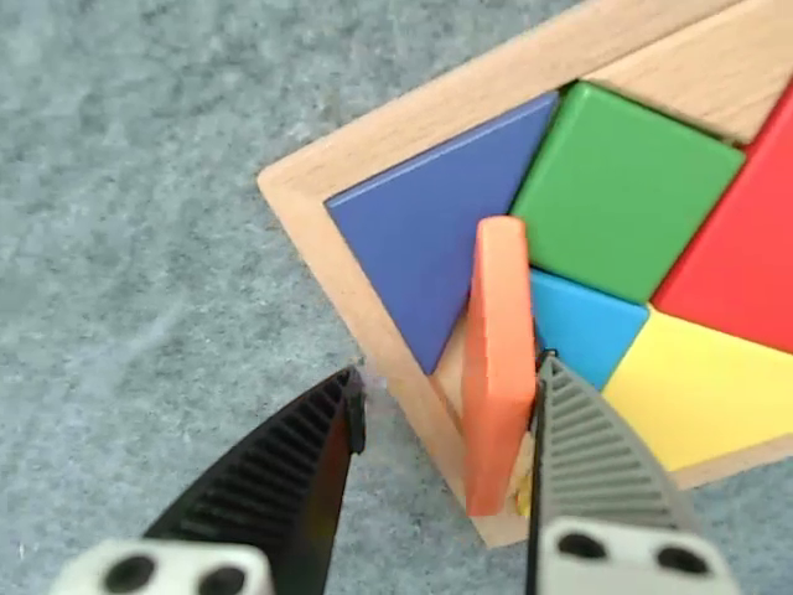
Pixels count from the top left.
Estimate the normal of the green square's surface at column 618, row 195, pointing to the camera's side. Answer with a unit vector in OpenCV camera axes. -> [-0.02, 0.47, -0.88]
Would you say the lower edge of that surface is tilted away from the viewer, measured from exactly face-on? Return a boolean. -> True
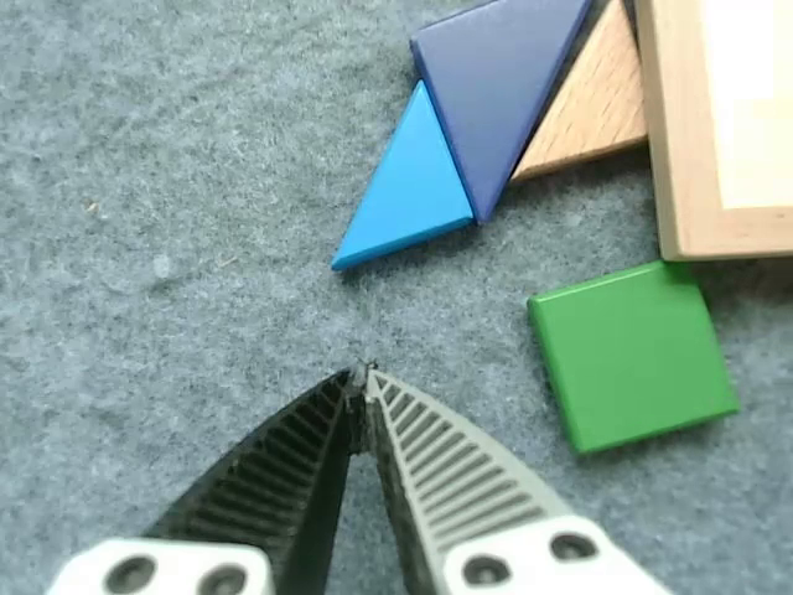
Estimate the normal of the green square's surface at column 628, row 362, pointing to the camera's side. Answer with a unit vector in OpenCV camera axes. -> [-0.06, -0.09, -0.99]
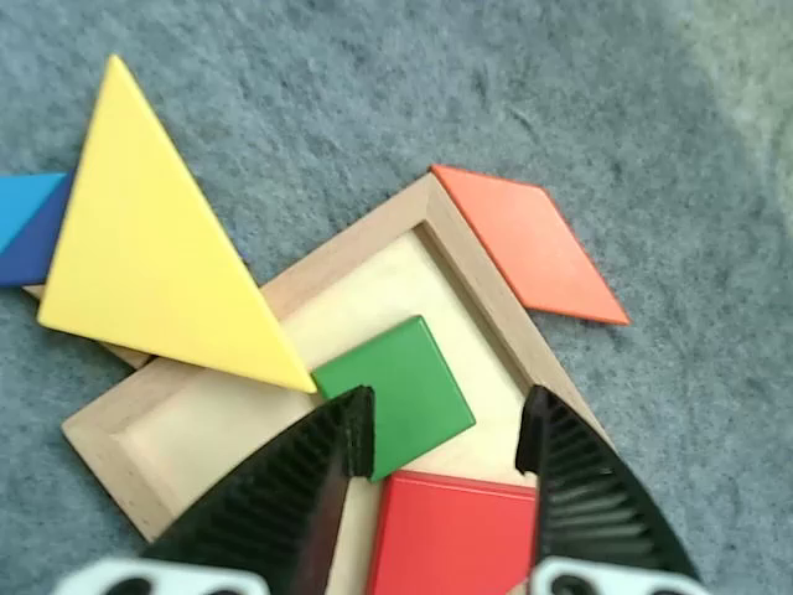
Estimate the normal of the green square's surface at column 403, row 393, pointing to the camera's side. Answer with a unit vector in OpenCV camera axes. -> [0.12, 0.00, -0.99]
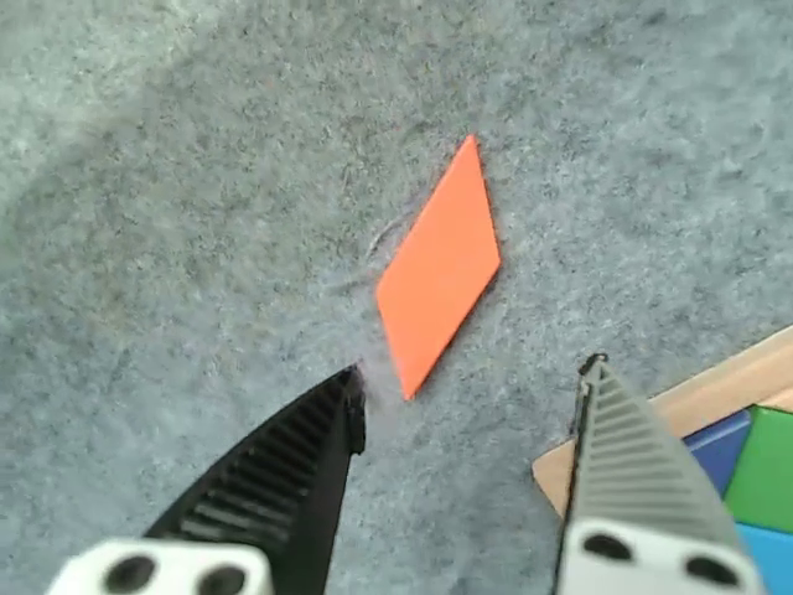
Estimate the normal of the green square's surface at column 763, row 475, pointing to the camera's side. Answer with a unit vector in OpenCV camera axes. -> [-0.15, 0.24, -0.96]
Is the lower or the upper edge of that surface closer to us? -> Upper.
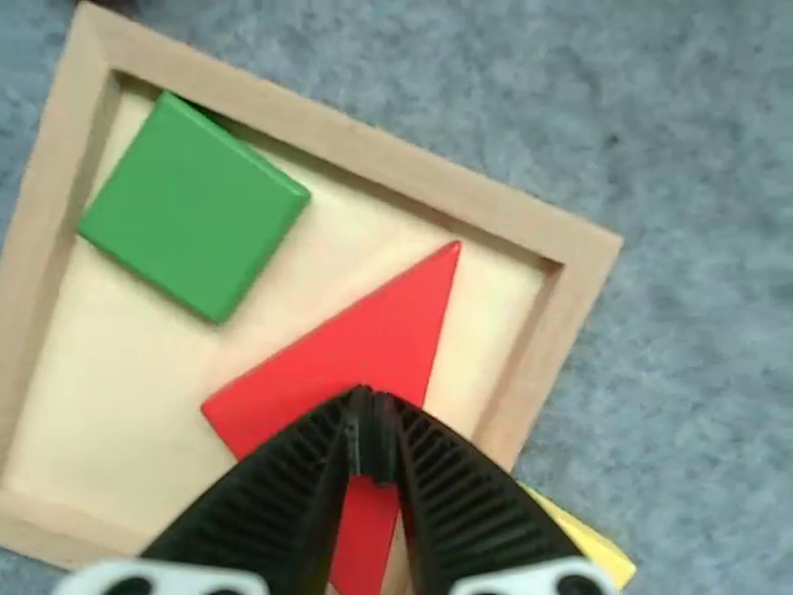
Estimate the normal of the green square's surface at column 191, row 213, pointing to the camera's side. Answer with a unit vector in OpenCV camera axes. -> [0.00, 0.16, -0.99]
